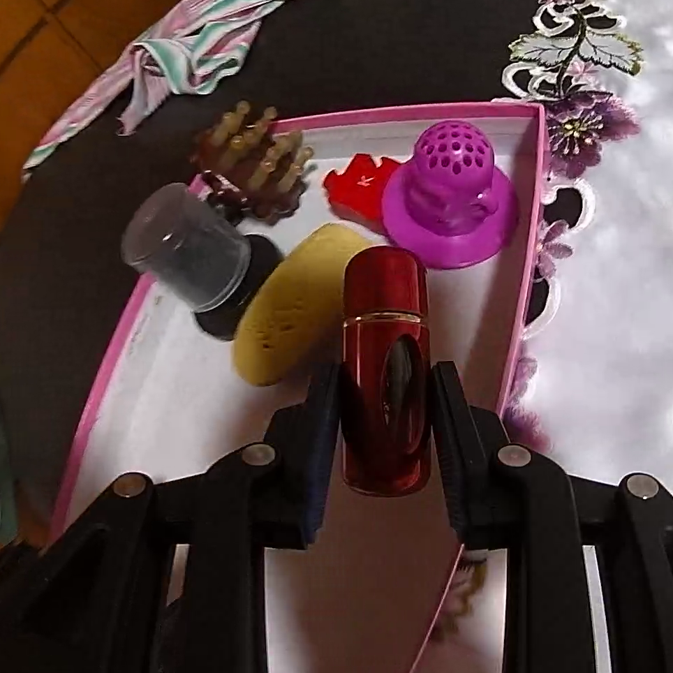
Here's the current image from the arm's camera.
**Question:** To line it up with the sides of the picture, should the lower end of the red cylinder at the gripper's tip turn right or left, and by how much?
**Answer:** turn it left by 1 degree

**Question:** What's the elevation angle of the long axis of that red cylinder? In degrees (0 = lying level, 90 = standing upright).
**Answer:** 8 degrees

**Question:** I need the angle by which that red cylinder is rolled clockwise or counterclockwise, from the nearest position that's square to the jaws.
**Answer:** counterclockwise by 1 degree

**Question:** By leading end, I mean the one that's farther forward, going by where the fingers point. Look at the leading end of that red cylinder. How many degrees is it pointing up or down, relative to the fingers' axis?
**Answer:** up by 53 degrees

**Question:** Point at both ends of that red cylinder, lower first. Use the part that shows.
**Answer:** (388, 496) and (384, 246)

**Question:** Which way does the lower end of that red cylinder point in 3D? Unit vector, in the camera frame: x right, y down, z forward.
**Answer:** x=-0.01, y=0.98, z=-0.20

